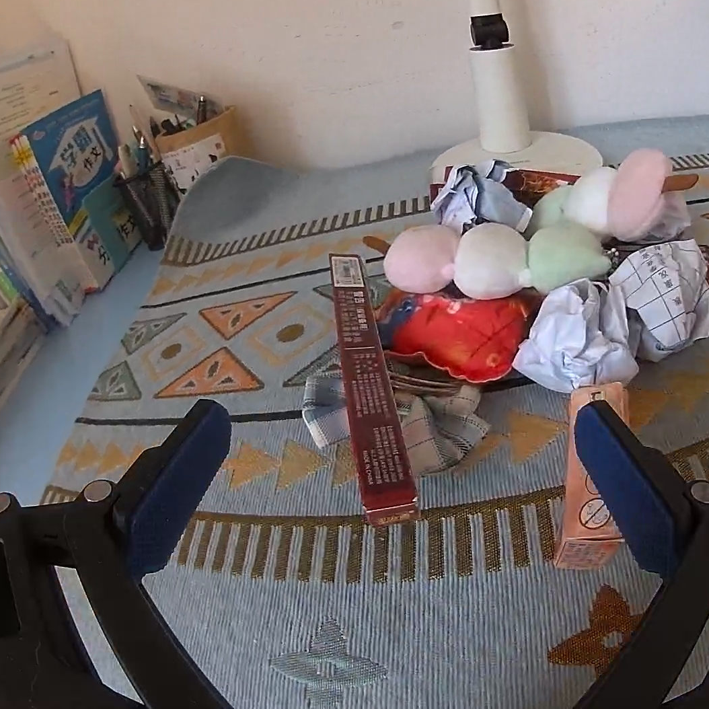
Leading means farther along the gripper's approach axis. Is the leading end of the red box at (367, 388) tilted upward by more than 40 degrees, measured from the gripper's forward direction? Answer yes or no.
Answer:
no
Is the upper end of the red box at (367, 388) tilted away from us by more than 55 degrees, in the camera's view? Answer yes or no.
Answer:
no
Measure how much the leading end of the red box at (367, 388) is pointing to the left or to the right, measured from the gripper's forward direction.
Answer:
to the left by 11 degrees
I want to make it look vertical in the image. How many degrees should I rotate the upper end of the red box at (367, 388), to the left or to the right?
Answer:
turn it to the right by 10 degrees
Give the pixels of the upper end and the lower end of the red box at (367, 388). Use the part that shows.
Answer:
(344, 252) and (393, 523)
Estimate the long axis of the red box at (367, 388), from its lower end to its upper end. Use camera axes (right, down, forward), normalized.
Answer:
[-0.11, -0.70, 0.71]
